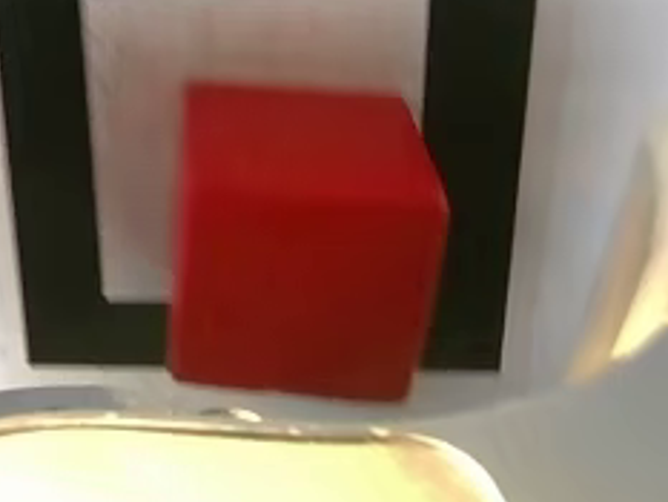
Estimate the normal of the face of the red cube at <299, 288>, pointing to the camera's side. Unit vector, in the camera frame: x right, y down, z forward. [0.11, 0.57, -0.81]
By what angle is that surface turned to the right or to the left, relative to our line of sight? Right by 6 degrees.
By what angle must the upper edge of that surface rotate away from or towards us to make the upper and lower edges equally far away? Turn it away from us by 37 degrees.
